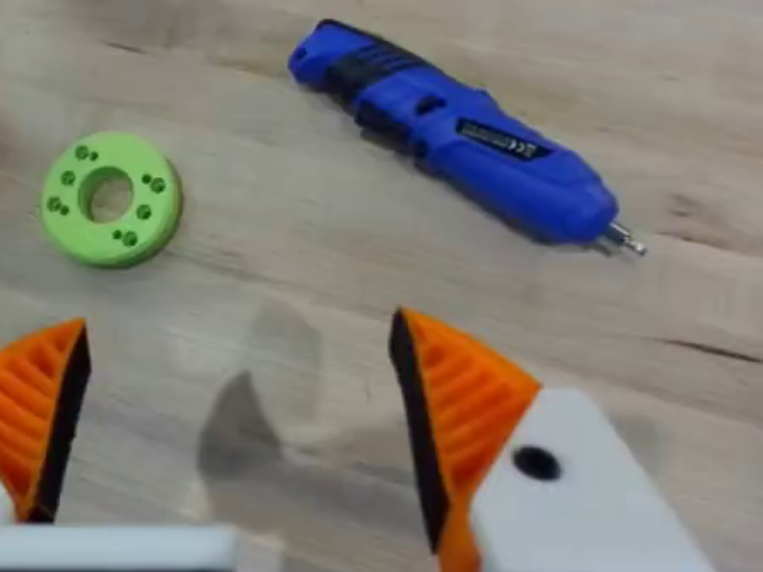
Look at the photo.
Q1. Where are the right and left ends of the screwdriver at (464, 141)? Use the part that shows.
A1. (644, 253) and (301, 39)

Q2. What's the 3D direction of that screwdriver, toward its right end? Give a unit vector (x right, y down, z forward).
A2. (0.80, 0.60, -0.07)

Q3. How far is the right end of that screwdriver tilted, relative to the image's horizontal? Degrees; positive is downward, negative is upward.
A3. 32

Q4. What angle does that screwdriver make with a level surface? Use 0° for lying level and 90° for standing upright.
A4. 1 degree

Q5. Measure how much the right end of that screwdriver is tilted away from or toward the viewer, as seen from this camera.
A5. 6 degrees toward

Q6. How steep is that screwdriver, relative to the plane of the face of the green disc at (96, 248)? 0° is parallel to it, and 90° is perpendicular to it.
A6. 0 degrees

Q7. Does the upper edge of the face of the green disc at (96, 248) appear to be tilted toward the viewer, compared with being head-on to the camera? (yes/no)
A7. no

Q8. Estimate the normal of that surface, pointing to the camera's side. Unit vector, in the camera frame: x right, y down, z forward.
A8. (0.09, -0.22, -0.97)

